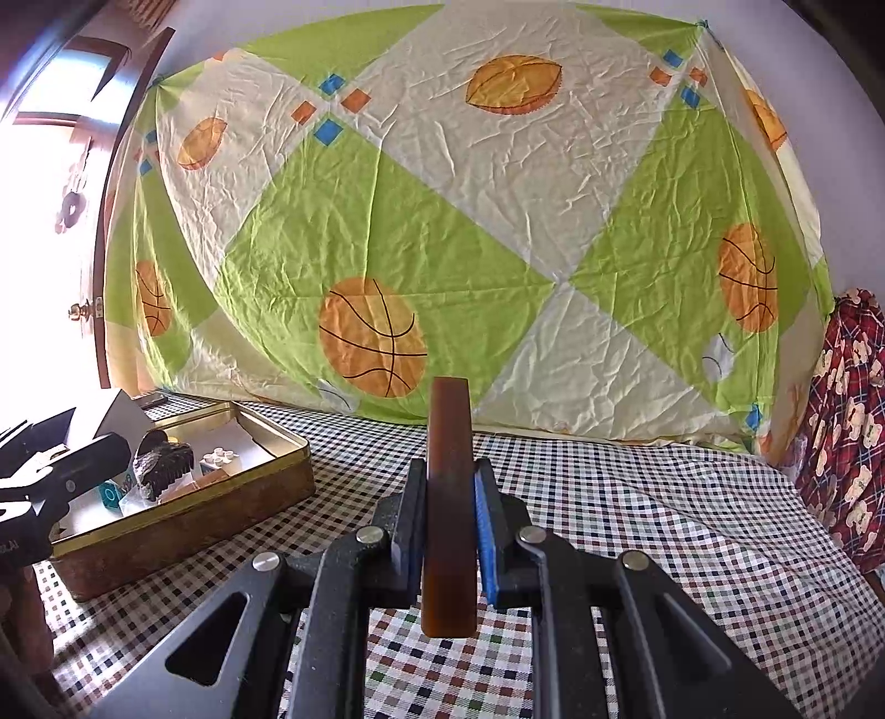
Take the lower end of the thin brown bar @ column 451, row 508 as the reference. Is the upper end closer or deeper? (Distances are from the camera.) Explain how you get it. Ends: upper column 448, row 377; lower column 454, row 638
Axis, lower to upper (right, down, forward): [0.00, -0.69, 0.72]
Result: deeper
